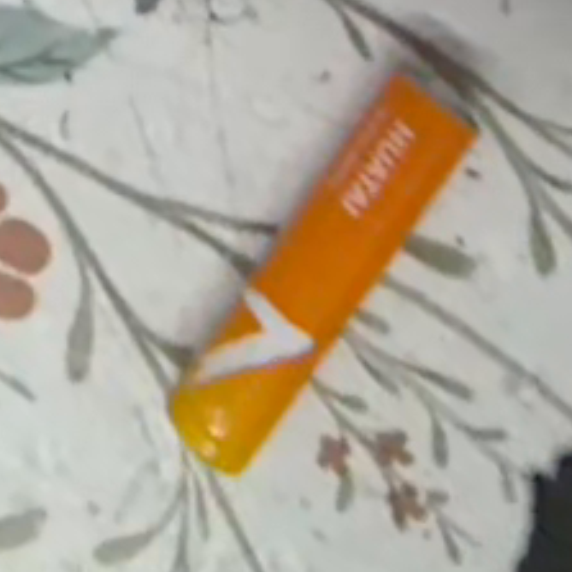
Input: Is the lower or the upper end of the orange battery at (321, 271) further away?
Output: lower
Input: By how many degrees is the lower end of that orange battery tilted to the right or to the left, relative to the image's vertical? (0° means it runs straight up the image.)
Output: 33 deg left
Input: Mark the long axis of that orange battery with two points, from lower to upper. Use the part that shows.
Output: (200, 456) and (436, 92)
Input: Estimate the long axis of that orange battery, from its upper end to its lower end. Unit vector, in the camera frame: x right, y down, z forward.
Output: [-0.58, 0.77, 0.26]
